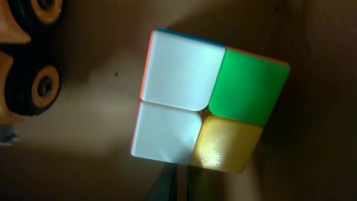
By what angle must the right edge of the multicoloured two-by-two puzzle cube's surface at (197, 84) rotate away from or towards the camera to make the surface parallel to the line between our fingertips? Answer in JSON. {"turn": "towards", "degrees": 1}
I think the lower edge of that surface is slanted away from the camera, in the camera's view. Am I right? yes
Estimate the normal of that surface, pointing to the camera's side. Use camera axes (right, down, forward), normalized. [0.01, 0.34, -0.94]
